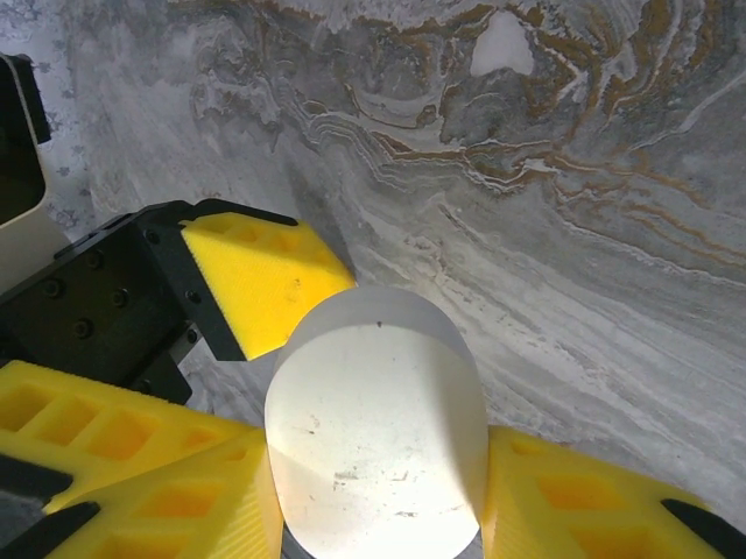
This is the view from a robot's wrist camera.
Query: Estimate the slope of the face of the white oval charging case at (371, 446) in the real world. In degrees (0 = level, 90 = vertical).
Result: 41°
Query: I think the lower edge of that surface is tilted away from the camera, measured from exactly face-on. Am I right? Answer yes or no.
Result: yes
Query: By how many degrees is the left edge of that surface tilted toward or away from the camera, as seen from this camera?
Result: 6° away
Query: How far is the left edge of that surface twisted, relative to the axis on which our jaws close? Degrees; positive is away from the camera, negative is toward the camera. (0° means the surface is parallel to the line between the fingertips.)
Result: 5
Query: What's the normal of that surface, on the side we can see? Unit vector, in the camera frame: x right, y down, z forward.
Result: x=-0.09, y=0.19, z=-0.98
